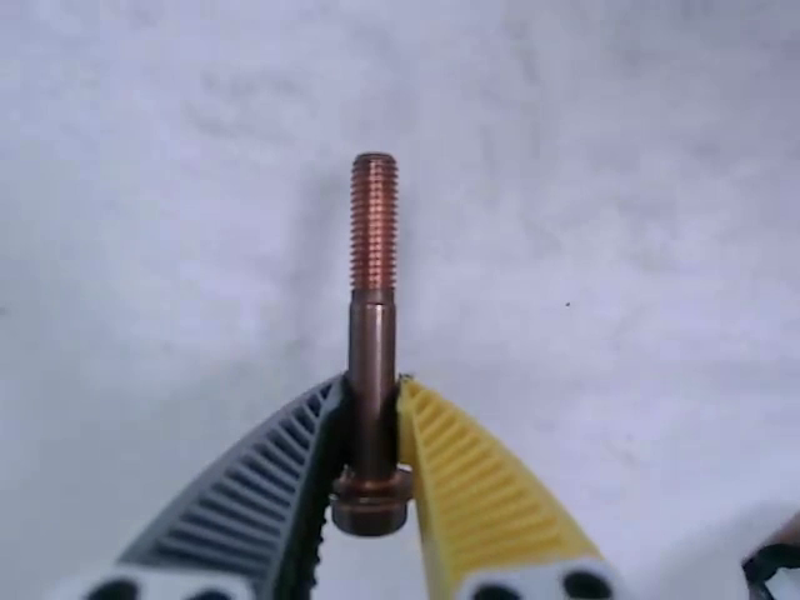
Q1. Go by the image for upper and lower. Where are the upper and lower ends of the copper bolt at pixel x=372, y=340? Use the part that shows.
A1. x=373, y=154 and x=370, y=535

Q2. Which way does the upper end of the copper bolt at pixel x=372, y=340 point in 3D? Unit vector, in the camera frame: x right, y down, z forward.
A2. x=0.01, y=-1.00, z=-0.06

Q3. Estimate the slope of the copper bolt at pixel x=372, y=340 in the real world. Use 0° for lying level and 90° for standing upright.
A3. 20 deg.

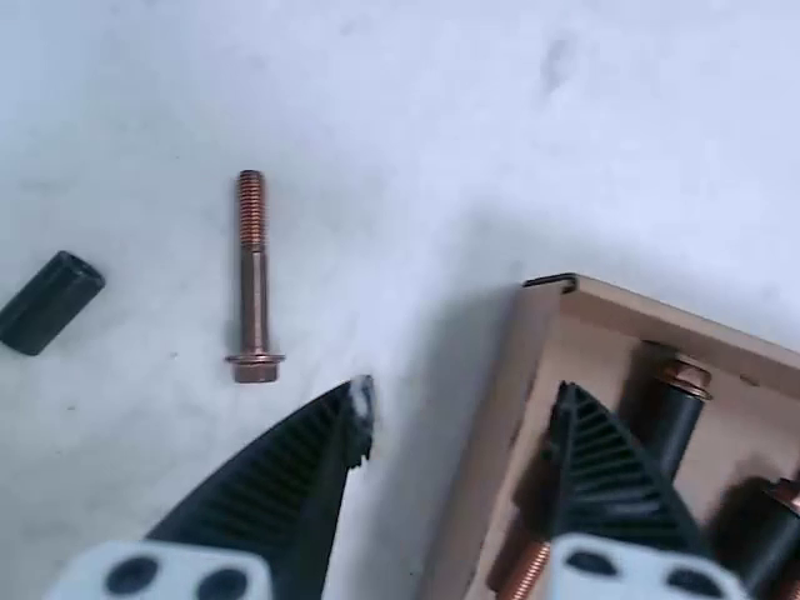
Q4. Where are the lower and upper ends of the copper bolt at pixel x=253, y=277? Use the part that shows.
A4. x=255, y=382 and x=251, y=170

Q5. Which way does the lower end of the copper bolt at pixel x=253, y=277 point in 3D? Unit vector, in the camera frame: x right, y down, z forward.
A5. x=0.04, y=1.00, z=-0.08

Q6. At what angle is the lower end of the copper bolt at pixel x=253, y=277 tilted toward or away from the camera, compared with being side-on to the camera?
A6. Toward by 7 deg.

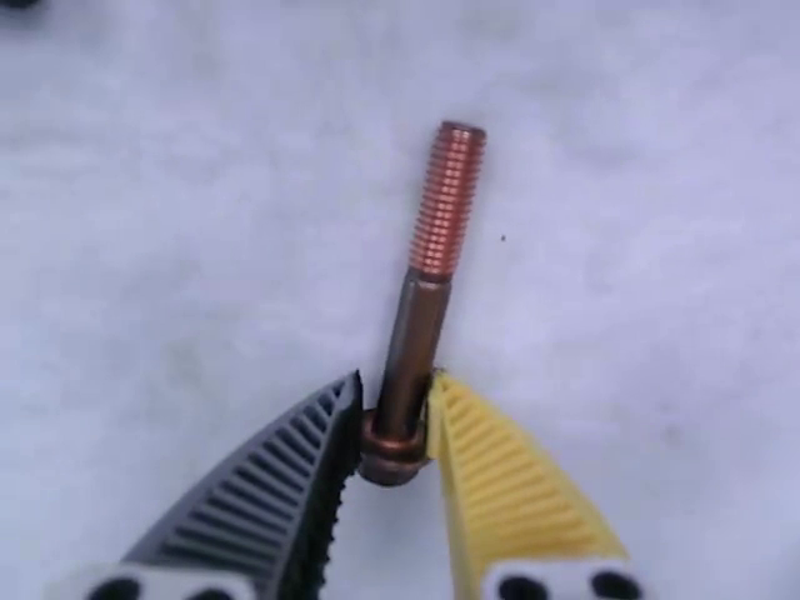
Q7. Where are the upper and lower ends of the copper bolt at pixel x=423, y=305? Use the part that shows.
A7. x=465, y=124 and x=382, y=485

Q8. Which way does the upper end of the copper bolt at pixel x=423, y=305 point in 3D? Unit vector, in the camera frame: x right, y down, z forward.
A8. x=0.20, y=-0.94, z=-0.27

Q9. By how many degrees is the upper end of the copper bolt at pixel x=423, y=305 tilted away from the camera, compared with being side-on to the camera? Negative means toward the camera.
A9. -17

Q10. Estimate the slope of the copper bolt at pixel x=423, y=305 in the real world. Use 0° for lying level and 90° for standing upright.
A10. 7 deg.

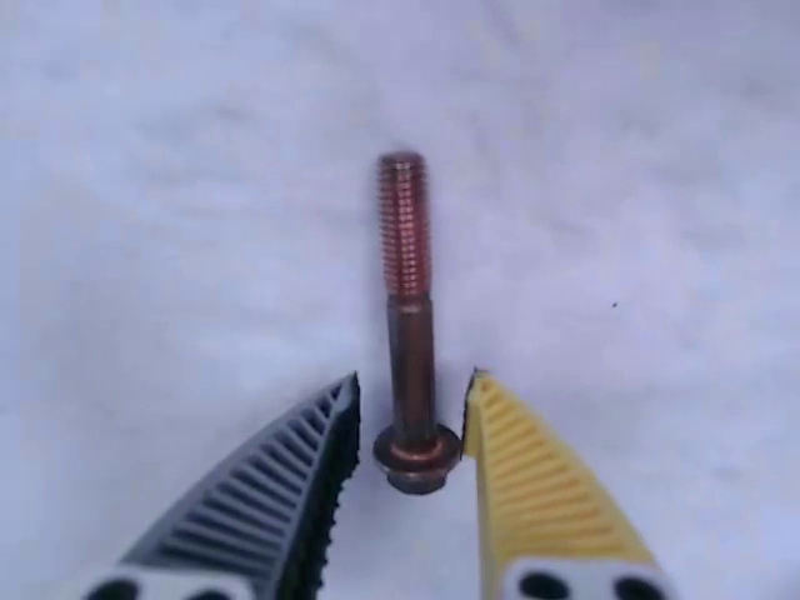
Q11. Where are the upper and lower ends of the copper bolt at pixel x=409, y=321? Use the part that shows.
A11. x=400, y=152 and x=419, y=494

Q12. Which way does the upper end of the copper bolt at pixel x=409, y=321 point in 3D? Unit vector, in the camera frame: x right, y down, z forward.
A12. x=-0.06, y=-0.96, z=-0.28

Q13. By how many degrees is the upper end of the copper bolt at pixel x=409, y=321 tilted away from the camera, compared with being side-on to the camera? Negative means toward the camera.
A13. -20

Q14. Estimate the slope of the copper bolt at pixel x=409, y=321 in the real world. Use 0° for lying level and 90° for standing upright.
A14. 7 deg.

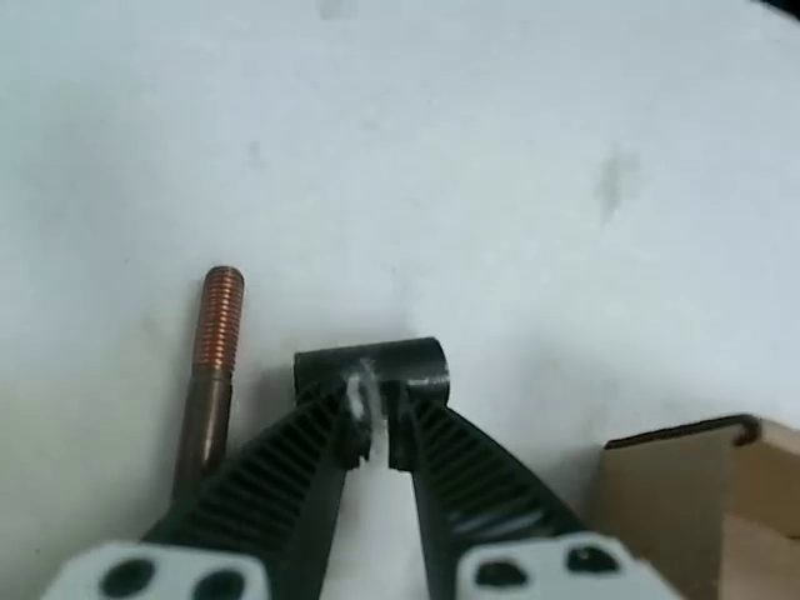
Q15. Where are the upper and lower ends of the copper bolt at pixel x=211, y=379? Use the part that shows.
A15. x=225, y=266 and x=195, y=500

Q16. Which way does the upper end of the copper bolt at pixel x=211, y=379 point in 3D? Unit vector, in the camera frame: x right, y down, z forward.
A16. x=-0.02, y=-0.91, z=0.41

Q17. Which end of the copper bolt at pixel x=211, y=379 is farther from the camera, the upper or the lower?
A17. Upper.

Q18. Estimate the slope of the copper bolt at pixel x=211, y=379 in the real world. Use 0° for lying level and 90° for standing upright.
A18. 3 deg.

